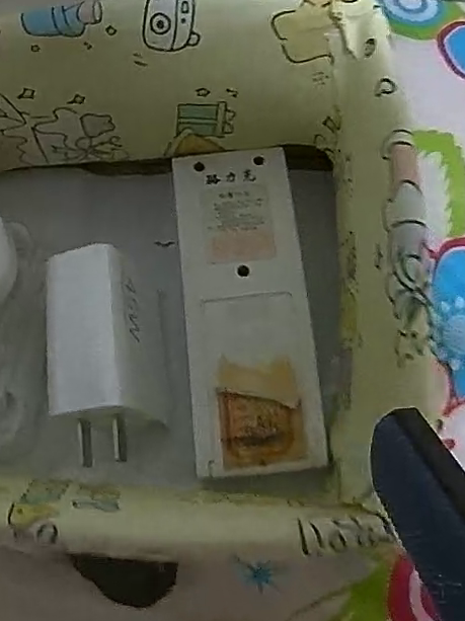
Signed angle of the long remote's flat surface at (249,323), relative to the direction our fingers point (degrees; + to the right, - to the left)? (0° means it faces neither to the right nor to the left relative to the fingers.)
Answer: -12
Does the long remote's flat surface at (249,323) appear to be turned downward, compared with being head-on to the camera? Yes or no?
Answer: no
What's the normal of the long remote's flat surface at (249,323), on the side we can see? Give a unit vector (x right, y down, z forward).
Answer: [-0.03, -0.29, -0.96]
